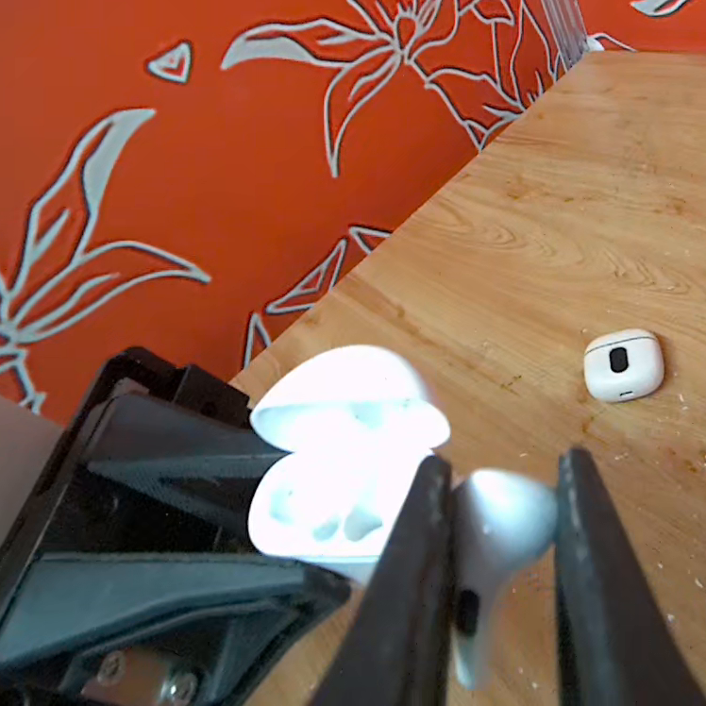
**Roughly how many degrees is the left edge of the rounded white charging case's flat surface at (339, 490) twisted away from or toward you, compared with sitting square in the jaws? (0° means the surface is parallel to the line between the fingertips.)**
Away from me by 9 degrees.

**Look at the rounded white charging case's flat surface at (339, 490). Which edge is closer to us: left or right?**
The right edge.

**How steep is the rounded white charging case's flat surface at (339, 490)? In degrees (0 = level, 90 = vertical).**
33 degrees.

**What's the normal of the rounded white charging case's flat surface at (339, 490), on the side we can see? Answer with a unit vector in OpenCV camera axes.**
(-0.36, -0.21, -0.91)

